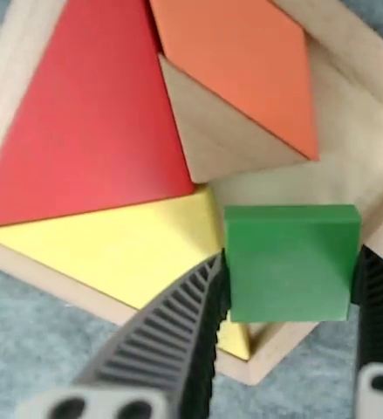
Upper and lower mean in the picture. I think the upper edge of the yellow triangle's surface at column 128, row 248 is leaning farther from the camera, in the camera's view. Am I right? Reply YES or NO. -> NO
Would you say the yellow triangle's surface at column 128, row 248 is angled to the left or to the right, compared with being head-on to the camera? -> Left
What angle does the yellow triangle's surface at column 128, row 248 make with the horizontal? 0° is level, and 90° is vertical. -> 1 degree
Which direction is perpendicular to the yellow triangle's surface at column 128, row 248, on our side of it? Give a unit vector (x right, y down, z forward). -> (-0.15, 0.45, -0.88)
